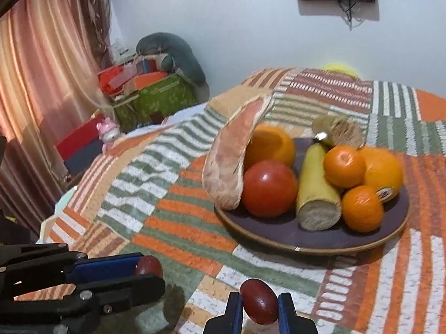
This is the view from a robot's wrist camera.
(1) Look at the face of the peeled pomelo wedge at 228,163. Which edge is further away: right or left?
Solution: left
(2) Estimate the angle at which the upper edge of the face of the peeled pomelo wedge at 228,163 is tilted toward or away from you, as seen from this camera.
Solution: 17° away
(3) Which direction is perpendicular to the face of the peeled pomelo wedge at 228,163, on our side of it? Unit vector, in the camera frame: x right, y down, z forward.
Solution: [-0.56, -0.23, -0.80]
